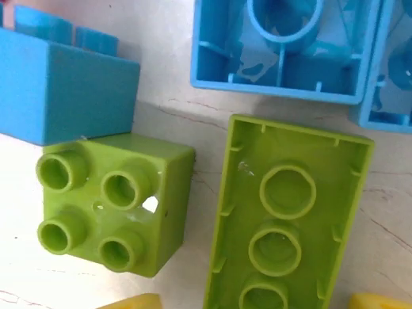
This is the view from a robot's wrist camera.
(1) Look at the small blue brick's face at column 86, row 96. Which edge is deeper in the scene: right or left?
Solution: Right
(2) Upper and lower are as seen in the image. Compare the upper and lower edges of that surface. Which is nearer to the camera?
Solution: Upper
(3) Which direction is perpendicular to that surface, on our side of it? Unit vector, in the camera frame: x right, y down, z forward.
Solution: (0.92, 0.27, -0.27)
